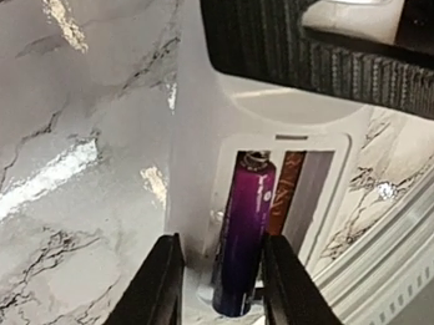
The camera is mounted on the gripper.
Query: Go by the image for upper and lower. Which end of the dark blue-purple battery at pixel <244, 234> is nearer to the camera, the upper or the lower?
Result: upper
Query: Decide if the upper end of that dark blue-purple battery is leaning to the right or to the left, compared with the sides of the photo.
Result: right
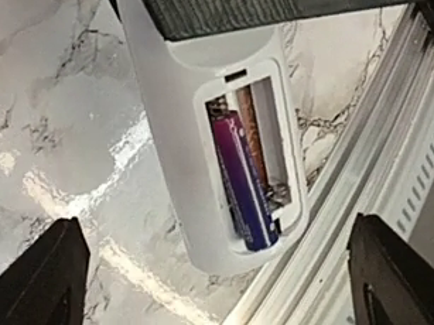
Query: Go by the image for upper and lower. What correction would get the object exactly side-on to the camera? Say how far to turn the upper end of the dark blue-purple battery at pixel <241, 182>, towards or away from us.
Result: turn it 25 deg away from us
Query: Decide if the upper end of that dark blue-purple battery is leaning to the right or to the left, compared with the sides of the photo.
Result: left
